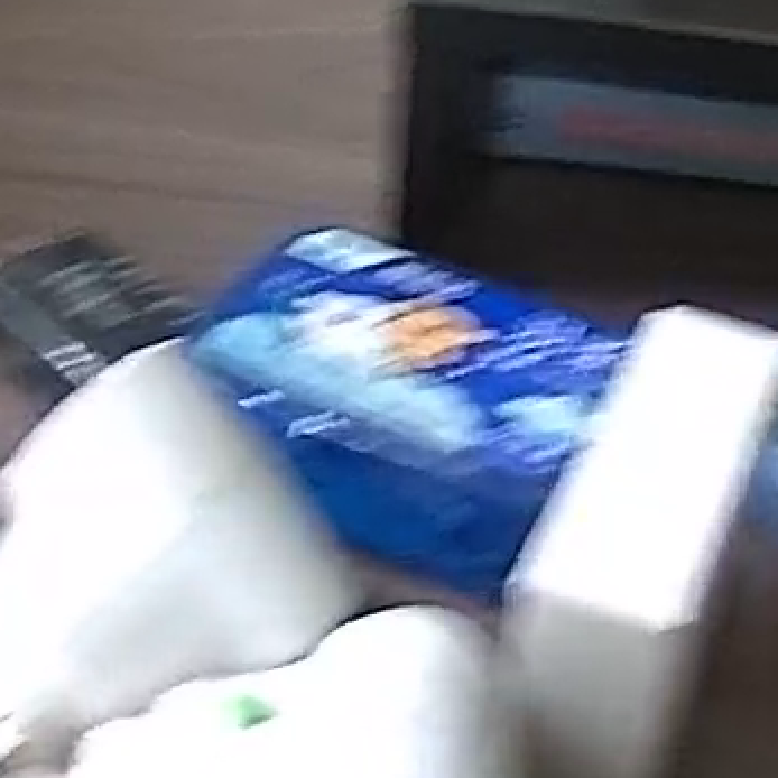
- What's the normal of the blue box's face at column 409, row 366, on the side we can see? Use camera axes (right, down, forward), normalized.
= (0.03, -0.76, -0.65)
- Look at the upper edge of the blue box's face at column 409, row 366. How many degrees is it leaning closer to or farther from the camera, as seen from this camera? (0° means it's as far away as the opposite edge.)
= 50 degrees farther from the camera
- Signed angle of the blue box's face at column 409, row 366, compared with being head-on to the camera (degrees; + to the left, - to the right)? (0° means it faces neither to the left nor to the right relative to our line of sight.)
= -3
